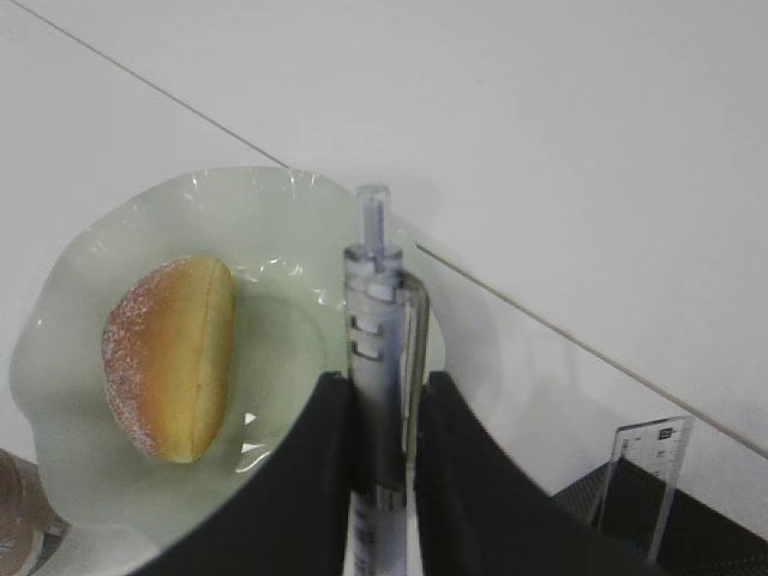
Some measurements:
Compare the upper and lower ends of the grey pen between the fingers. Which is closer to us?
The upper end
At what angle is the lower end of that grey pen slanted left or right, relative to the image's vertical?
2° right
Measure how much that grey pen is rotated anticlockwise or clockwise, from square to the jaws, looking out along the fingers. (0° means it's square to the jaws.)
2° anticlockwise
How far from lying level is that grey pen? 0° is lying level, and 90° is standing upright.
44°
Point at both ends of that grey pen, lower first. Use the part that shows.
(388, 575) and (375, 185)
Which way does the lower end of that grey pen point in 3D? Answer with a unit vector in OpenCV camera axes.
(0.03, 0.96, 0.28)
